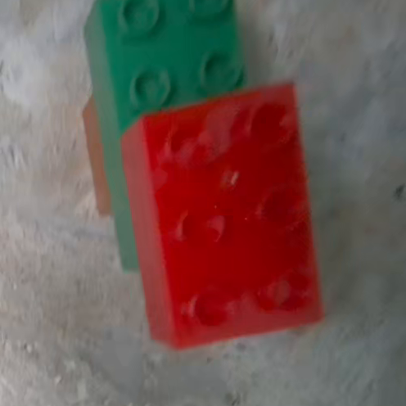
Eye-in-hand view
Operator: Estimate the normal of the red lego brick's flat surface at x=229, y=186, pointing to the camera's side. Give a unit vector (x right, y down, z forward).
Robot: [0.35, -0.10, -0.93]
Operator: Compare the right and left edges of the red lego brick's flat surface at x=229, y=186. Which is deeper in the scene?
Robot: the right edge
